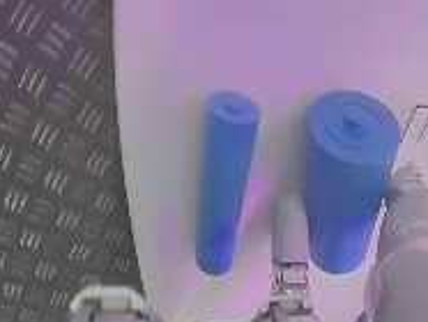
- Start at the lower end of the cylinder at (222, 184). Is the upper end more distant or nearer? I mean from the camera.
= Nearer
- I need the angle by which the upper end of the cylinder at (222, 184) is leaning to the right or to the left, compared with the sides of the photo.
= Right by 7°
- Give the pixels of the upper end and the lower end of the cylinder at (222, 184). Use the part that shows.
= (236, 93) and (213, 275)
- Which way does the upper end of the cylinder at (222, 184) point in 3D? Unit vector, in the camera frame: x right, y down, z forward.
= (0.11, -0.83, -0.55)
